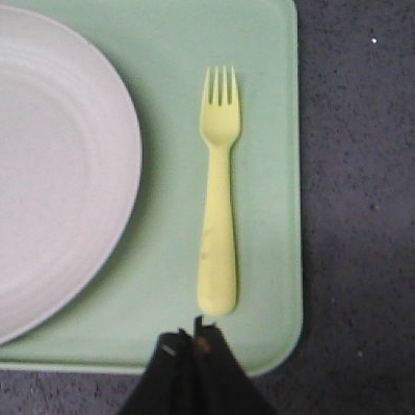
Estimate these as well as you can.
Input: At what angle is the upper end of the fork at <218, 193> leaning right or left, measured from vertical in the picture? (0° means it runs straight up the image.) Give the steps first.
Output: Ends: upper <219, 67>; lower <217, 315>
Result: 1° right
